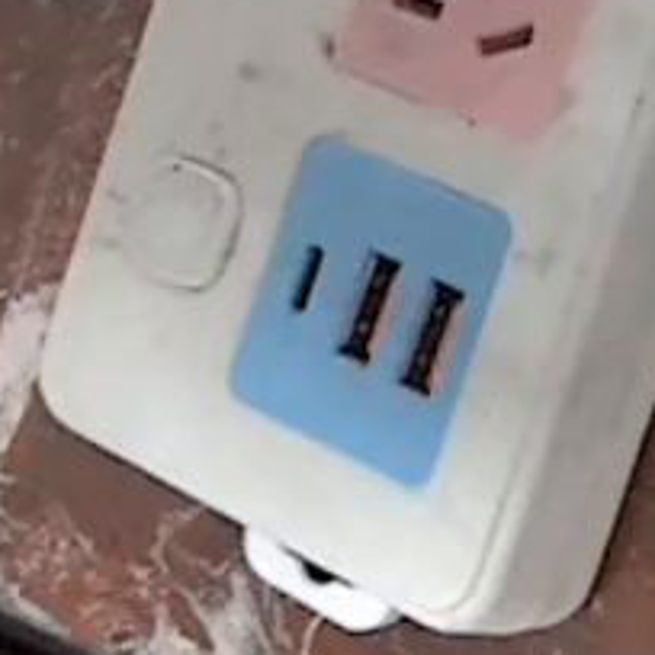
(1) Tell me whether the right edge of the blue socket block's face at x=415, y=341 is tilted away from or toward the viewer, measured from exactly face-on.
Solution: toward the viewer
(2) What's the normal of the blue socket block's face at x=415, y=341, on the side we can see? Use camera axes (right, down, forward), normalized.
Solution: [-0.56, -0.08, -0.82]
